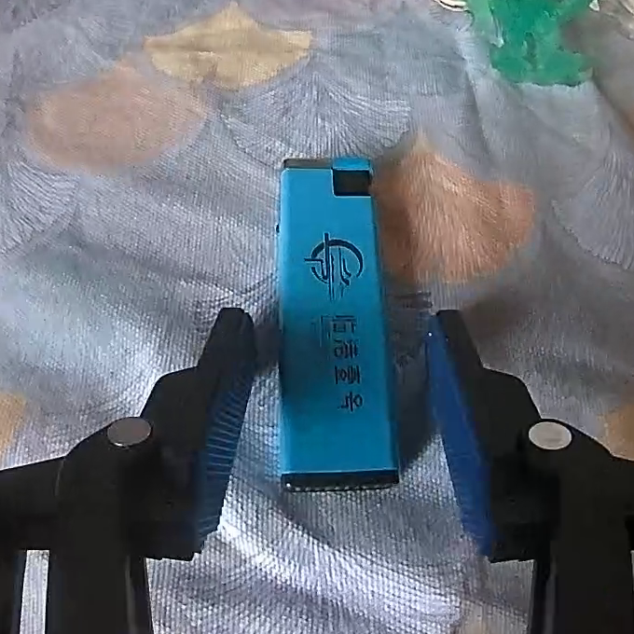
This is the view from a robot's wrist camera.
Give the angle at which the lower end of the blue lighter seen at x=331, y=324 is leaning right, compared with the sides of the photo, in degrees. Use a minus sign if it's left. 5
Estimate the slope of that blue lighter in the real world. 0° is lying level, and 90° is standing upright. 1 degree
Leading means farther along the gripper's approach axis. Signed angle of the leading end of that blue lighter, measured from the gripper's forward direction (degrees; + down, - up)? -39
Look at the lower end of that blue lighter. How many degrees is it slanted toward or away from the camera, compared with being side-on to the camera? 23 degrees toward
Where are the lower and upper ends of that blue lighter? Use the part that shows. x=345, y=489 and x=318, y=159
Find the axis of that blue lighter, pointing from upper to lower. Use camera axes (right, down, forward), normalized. [0.06, 0.93, -0.37]
